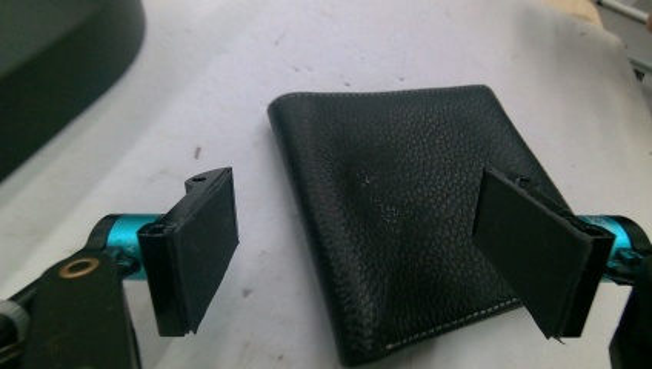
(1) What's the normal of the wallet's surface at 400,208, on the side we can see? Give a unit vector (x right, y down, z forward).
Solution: (0.24, -0.49, -0.84)
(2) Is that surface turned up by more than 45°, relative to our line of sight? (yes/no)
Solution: No.
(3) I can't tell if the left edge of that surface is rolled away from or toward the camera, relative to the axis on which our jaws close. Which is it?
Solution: Toward the camera.
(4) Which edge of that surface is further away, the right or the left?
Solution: The right edge.
